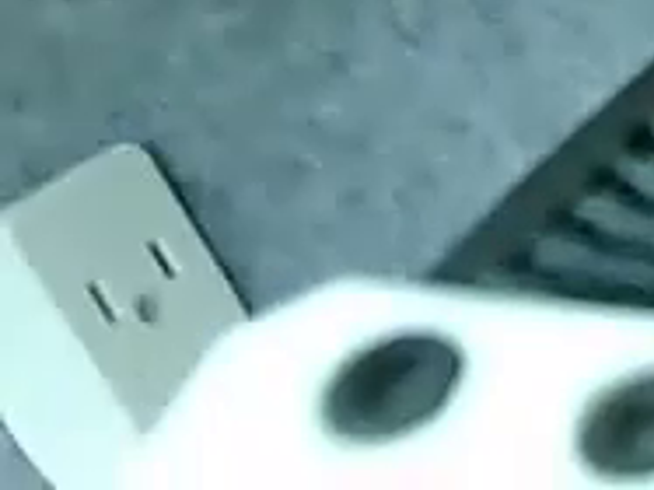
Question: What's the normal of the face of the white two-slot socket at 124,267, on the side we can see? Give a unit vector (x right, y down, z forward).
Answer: [0.60, -0.29, -0.75]

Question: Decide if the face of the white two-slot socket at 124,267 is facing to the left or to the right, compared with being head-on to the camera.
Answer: Right.

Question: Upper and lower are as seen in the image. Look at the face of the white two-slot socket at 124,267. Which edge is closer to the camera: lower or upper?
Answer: Lower.

